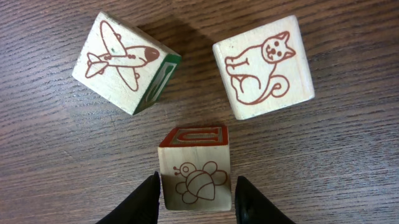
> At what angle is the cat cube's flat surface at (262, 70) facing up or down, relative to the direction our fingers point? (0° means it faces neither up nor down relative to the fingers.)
13° up
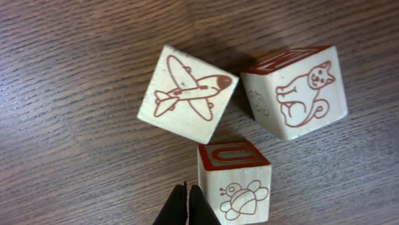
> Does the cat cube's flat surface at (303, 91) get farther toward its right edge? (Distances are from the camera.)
yep
